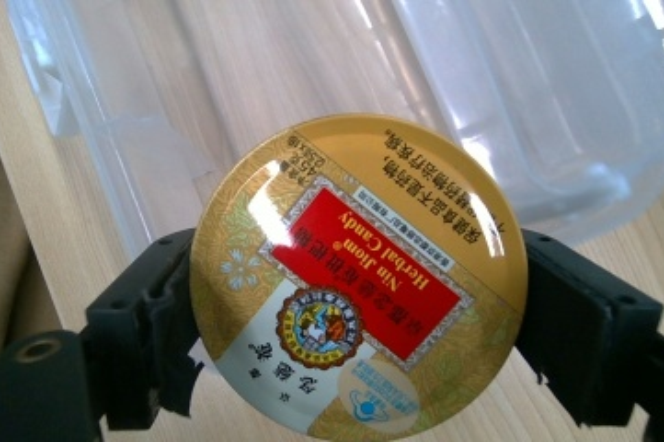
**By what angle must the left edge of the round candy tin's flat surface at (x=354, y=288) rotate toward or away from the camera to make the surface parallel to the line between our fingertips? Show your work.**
Normal (right, down, forward): (0.00, 0.12, -0.99)
Line between the fingertips: (1.00, 0.01, 0.05)
Result: Turn it toward the camera by 3 degrees.

